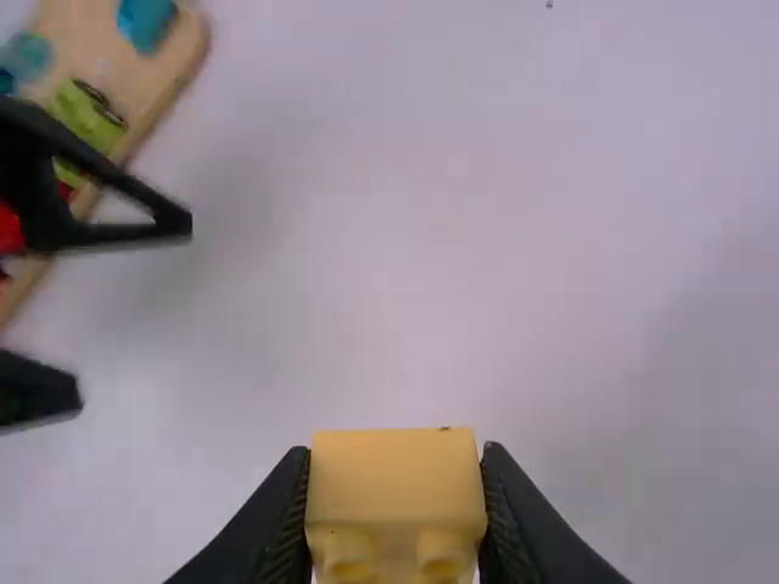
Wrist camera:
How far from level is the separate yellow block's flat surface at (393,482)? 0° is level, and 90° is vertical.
39 degrees

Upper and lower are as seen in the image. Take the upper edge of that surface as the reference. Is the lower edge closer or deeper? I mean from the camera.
closer

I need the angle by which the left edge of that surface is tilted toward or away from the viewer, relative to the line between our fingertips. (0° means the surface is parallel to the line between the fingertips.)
away from the viewer by 2 degrees

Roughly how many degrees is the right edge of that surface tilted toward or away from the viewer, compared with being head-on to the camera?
toward the viewer by 2 degrees

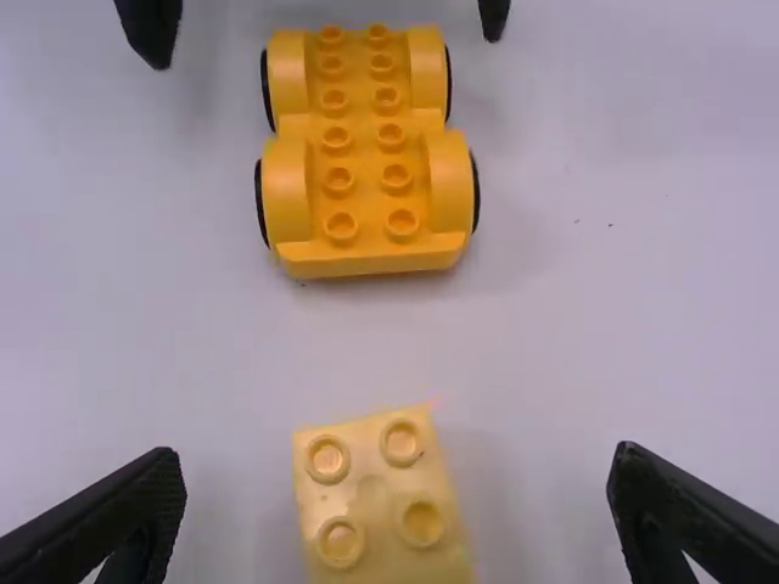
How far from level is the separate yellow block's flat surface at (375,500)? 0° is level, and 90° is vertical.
4 degrees

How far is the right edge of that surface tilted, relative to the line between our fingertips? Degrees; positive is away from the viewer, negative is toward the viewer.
5

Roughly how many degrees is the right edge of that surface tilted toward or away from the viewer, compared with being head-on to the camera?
away from the viewer by 3 degrees

